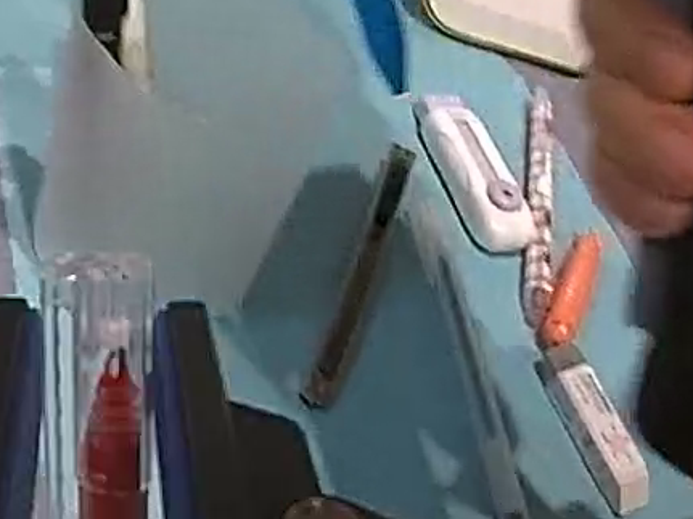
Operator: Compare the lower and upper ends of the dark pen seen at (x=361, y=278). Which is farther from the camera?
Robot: Upper.
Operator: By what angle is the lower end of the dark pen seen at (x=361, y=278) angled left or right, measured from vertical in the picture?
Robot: 18° left.
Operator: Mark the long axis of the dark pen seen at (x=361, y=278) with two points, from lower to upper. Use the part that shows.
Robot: (x=316, y=409) and (x=402, y=145)
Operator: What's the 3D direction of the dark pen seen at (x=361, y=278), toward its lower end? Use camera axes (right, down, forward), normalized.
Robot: x=-0.24, y=0.70, z=-0.67
